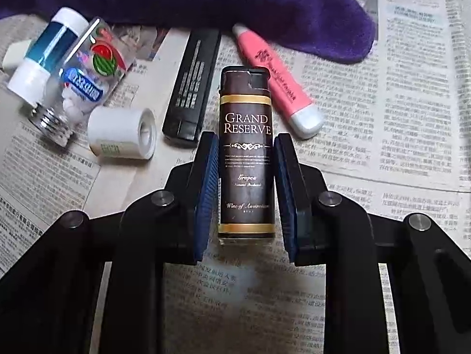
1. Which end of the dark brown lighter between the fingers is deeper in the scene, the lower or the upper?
The upper end
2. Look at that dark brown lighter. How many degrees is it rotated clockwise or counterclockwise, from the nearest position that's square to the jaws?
Clockwise by 1 degree
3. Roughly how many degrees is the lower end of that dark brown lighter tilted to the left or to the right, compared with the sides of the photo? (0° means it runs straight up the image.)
To the left by 1 degree
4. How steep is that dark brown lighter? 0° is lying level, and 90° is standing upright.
6 degrees
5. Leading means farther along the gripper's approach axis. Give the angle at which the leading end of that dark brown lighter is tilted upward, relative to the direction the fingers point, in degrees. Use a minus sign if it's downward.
48
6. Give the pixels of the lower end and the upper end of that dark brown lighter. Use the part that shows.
(244,242) and (247,66)
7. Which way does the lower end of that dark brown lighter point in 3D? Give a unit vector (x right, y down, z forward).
x=-0.02, y=0.99, z=-0.11
